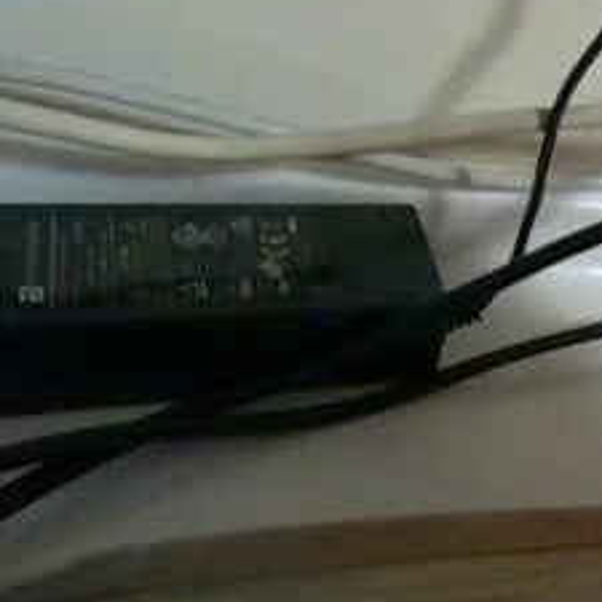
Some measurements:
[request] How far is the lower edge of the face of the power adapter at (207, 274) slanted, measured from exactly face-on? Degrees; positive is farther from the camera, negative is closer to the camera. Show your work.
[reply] Normal (right, down, forward): (0.07, -0.71, -0.70)
Result: -47
